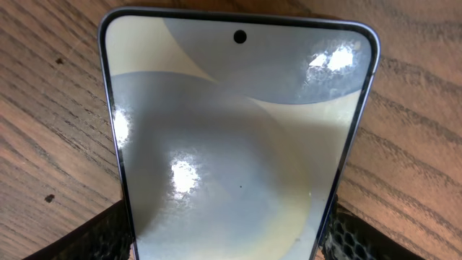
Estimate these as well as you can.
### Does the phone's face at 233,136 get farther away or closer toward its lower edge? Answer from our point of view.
Farther away

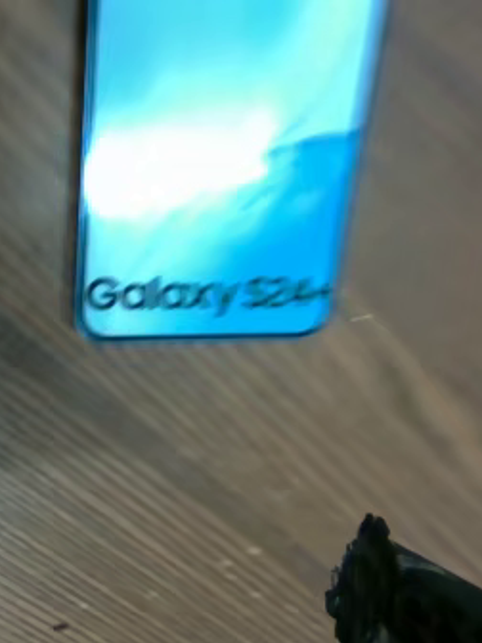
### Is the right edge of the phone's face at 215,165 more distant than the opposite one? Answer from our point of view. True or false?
True

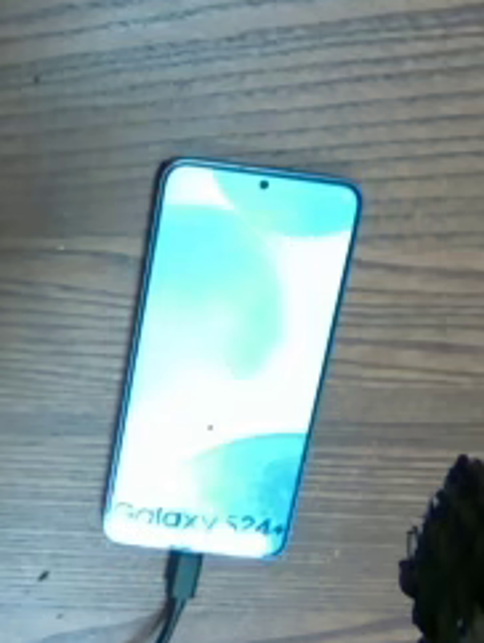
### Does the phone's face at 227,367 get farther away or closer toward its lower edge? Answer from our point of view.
Farther away

